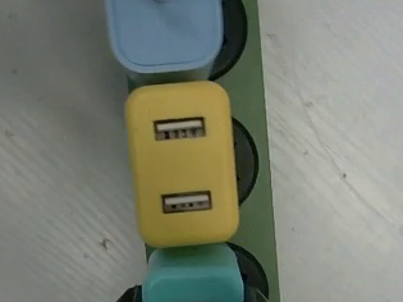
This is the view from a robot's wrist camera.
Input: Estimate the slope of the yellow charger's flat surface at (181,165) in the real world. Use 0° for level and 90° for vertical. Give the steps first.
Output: Normal (right, down, forward): (0.10, -0.04, -0.99)
Up: (0.05, -0.01, -1.00)
Result: 4°
